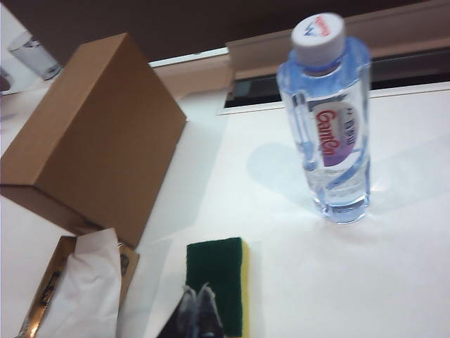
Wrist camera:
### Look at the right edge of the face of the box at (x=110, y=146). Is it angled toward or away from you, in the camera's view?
away

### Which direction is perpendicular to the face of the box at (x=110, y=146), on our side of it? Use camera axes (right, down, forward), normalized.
(0.89, 0.01, -0.45)

